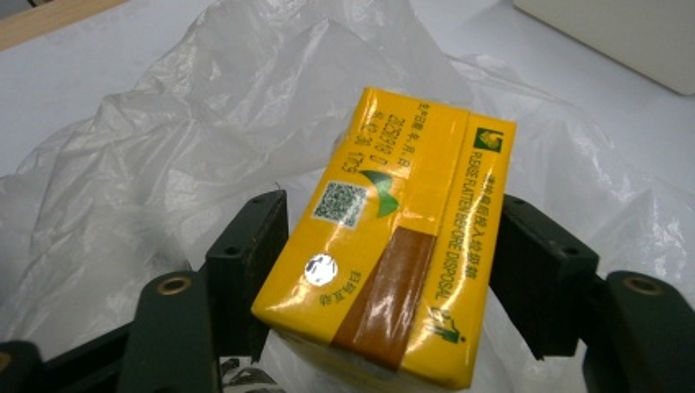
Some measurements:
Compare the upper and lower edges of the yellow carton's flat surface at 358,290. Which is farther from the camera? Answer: The upper edge
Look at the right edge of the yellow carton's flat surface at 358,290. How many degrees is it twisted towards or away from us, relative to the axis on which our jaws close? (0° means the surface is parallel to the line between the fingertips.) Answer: Towards us by 1°
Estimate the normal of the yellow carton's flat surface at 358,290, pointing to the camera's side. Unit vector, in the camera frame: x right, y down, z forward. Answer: (-0.02, -0.53, -0.85)
